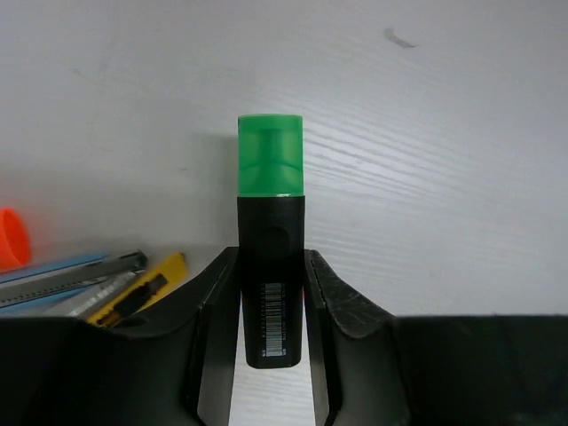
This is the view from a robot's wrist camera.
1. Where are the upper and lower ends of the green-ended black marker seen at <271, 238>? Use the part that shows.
<269, 115> and <273, 367>
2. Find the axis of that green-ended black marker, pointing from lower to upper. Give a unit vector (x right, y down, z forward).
x=-0.01, y=-0.99, z=-0.12
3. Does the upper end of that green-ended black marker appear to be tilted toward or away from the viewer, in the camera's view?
Toward the viewer.
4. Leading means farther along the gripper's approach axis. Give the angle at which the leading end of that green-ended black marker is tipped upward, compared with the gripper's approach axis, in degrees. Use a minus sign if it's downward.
47
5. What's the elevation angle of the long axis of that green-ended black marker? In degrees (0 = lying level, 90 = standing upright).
3 degrees.
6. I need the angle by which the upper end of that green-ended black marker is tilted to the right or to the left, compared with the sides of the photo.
To the left by 1 degree.
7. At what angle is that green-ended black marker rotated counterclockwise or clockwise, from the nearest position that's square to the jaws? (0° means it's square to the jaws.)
0 degrees.
